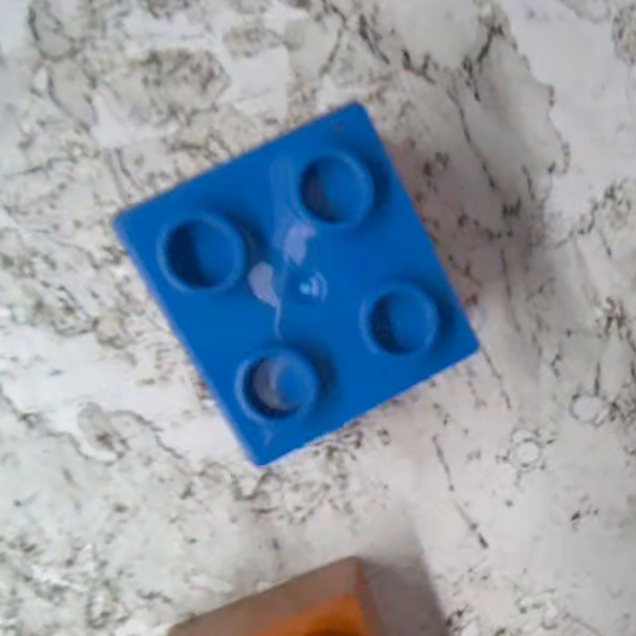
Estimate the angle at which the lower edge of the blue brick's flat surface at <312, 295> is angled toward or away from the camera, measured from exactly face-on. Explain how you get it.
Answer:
Normal (right, down, forward): (-0.06, 0.08, -1.00)
Result: 3° away from the camera
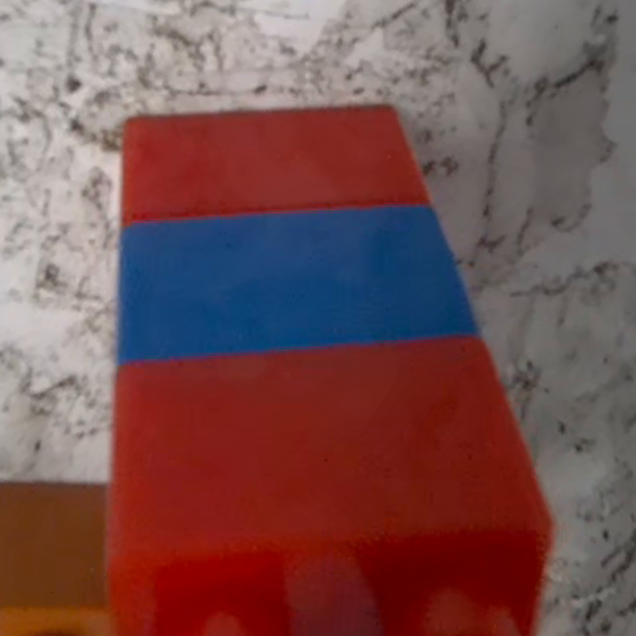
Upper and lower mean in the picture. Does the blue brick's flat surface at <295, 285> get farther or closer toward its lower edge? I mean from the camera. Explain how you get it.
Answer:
Normal (right, down, forward): (0.03, -0.77, -0.64)
Result: closer
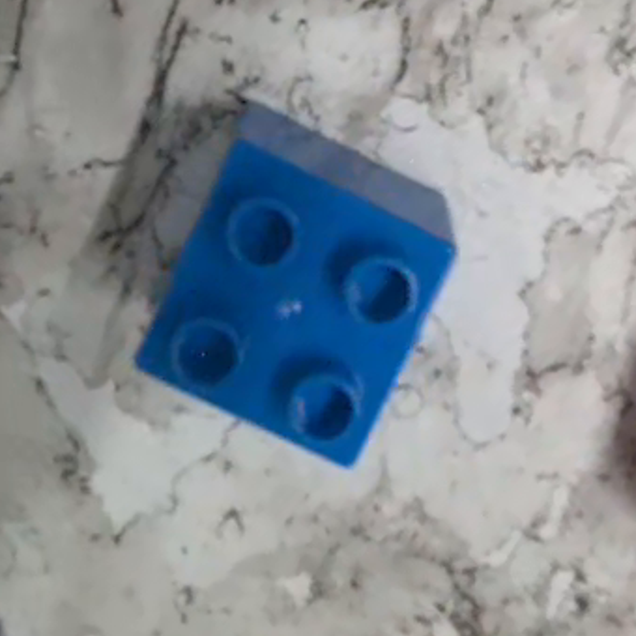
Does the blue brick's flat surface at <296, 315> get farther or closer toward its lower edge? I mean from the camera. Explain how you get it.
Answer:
Normal (right, down, forward): (0.07, 0.39, -0.92)
Result: farther
